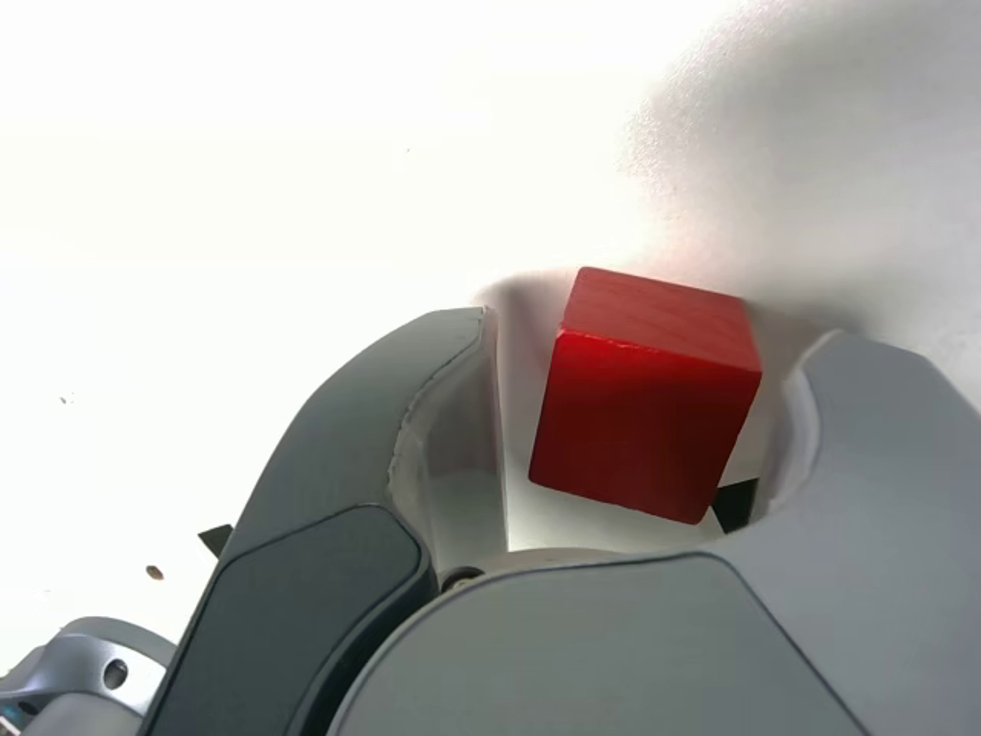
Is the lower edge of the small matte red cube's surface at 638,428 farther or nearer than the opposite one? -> Farther.
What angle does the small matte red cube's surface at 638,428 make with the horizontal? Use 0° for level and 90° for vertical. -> 4°.
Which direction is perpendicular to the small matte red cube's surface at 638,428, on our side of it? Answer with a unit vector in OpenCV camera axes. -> (-0.23, 0.40, -0.89)
